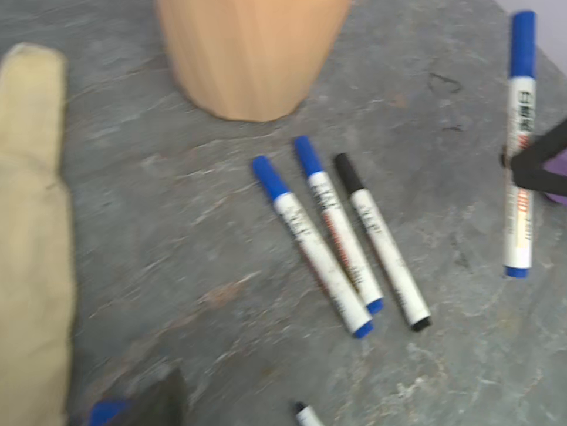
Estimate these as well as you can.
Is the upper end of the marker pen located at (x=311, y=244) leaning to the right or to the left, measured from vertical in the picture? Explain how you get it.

Ends: upper (x=257, y=157); lower (x=367, y=333)
Result: left

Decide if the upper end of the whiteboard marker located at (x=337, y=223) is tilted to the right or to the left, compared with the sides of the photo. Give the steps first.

Ends: upper (x=298, y=137); lower (x=377, y=312)
Result: left

